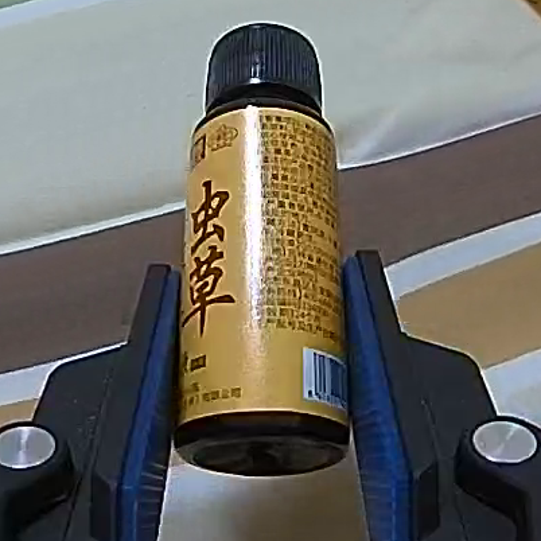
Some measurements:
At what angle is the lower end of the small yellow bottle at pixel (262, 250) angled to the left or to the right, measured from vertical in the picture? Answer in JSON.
{"direction": "right", "degrees": 1}
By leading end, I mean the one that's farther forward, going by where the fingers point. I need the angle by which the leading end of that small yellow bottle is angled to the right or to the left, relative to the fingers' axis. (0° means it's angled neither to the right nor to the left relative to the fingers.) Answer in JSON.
{"direction": "left", "degrees": 1}
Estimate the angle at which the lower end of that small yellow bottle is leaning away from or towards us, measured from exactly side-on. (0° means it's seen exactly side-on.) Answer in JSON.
{"direction": "towards", "degrees": 32}
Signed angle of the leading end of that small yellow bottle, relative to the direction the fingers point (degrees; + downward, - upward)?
-34
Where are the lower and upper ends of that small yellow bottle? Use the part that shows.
(268, 475) and (257, 24)
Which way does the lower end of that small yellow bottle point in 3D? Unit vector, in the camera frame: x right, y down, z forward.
[0.03, 0.88, -0.47]
